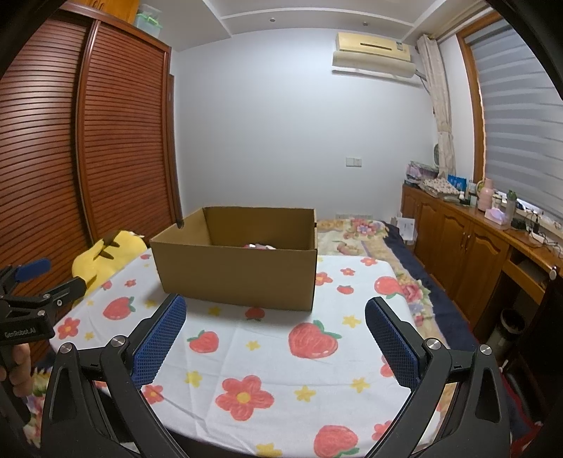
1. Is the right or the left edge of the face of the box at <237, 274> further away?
the left edge
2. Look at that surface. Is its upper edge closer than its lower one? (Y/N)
Y
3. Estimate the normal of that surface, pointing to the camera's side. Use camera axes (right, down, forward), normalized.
(-0.12, 0.40, -0.91)
